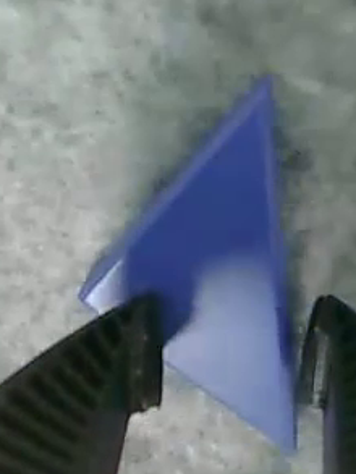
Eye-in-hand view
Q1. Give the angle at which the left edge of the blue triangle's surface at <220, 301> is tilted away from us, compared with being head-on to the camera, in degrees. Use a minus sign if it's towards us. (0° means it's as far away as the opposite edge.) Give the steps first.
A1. Normal (right, down, forward): x=-0.21, y=0.41, z=-0.89
Result: 11

